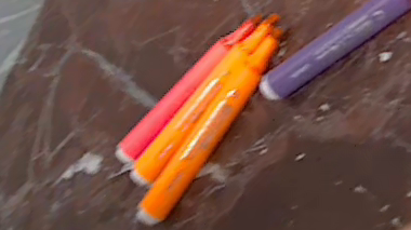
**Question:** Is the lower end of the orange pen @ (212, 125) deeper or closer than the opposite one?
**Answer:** deeper

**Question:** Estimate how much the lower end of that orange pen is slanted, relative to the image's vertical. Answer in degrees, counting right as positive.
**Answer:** -35

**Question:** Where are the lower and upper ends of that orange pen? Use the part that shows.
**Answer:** (144, 223) and (275, 36)

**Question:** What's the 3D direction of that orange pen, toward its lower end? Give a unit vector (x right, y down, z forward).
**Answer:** [-0.56, 0.79, 0.24]

